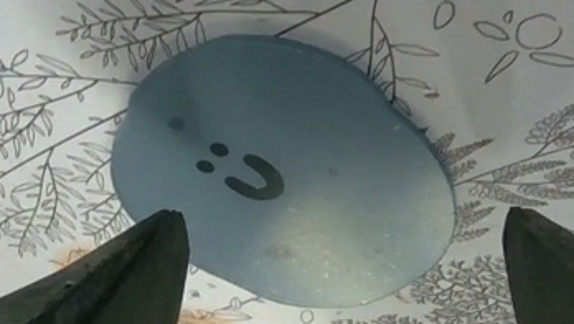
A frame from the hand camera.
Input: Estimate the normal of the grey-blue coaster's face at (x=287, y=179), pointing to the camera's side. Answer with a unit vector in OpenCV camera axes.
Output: [-0.20, 0.71, -0.68]
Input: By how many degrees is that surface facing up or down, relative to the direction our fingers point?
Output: 7° up
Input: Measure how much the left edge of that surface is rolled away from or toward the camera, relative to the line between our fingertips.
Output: 8° away
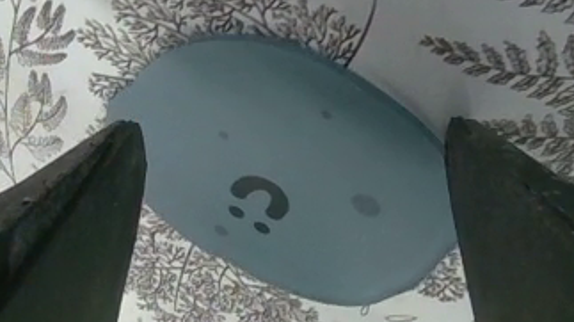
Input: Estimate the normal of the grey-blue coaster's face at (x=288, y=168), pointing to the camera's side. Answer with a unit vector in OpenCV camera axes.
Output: [-0.39, 0.67, -0.63]
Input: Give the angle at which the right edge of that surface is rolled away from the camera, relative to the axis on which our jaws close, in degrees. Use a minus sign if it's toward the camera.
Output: -22
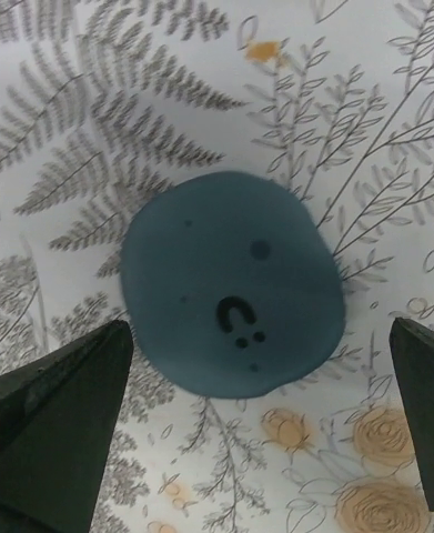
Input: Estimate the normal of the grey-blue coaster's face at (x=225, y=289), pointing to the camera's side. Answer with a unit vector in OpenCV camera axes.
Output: [-0.28, 0.36, -0.89]
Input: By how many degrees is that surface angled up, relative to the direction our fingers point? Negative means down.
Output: 28
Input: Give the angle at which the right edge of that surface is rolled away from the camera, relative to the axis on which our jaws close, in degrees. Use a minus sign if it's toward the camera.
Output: -11
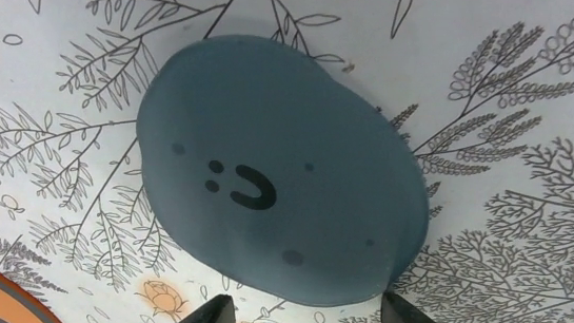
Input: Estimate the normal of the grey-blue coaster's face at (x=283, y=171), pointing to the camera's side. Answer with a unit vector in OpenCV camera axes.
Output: [-0.29, 0.54, -0.79]
